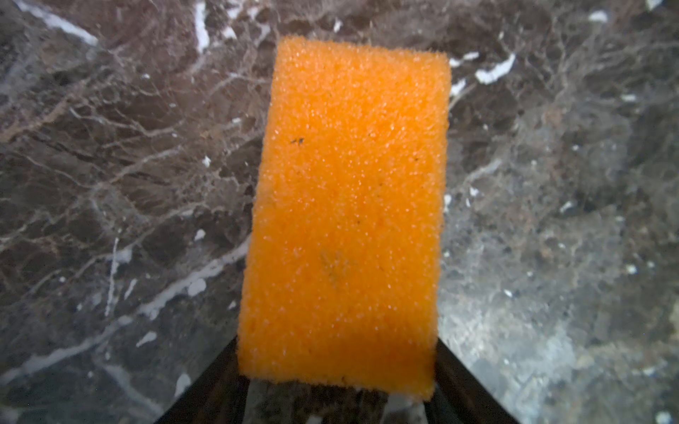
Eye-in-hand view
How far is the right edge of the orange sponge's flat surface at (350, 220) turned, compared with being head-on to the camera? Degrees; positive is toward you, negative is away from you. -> -5
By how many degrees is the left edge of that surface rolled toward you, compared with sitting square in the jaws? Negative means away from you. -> 0
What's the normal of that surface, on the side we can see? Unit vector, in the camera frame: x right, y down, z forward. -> [0.03, -0.12, -0.99]
